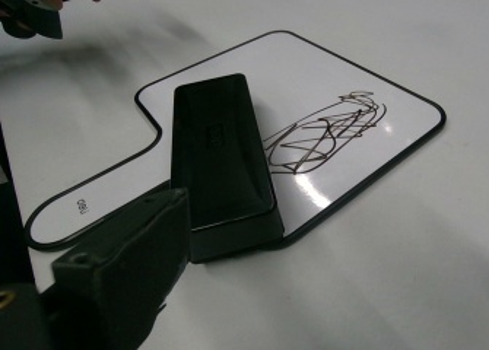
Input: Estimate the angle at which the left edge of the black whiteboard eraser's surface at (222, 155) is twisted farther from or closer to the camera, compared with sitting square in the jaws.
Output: 5 degrees farther from the camera
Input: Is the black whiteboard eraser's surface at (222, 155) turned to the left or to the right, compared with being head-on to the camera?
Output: to the left
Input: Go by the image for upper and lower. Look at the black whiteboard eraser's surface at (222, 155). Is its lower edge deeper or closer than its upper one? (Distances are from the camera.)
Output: closer
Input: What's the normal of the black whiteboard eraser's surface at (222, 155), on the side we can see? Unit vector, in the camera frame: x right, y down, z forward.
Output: x=-0.22, y=-0.66, z=-0.72
